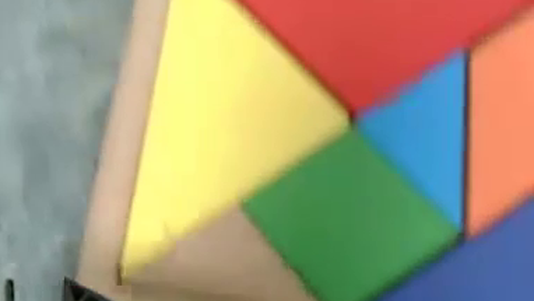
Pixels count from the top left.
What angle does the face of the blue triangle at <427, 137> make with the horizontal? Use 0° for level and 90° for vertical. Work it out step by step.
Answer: Normal (right, down, forward): (0.15, -0.34, -0.93)
Up: (0.11, -0.35, -0.93)
Result: 2 degrees
